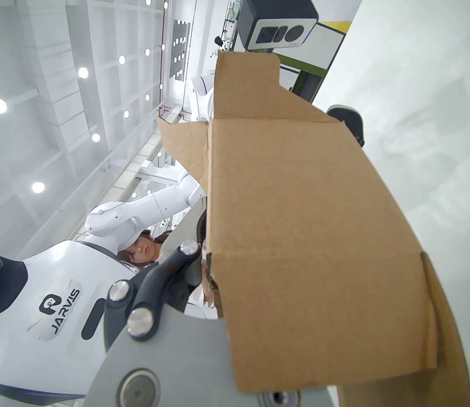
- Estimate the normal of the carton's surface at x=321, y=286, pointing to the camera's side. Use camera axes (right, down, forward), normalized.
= (0.08, -0.43, -0.90)
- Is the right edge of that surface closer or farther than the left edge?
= farther
